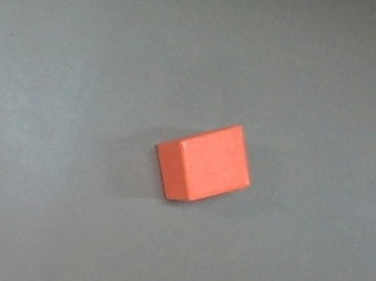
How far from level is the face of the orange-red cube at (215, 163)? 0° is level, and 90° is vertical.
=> 1 degree
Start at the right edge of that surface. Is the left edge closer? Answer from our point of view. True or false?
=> true
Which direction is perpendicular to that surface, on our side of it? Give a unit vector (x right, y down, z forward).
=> (0.42, -0.03, -0.91)
